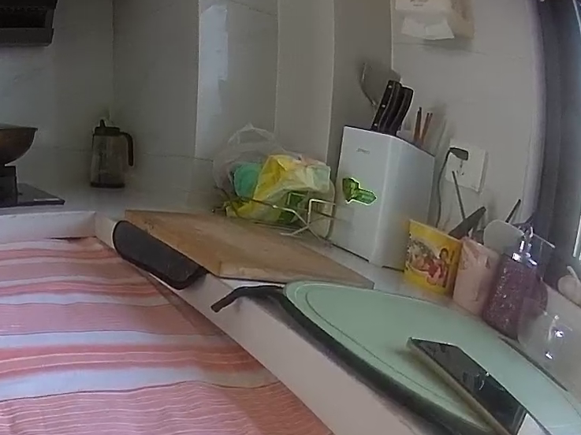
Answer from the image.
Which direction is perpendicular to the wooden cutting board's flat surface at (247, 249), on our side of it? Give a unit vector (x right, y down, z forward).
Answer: (0.20, -0.97, -0.11)
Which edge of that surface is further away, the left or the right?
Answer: The right edge.
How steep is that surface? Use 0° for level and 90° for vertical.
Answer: 0°.
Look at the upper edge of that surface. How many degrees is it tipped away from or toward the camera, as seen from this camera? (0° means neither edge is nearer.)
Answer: Away from the camera by 78°.
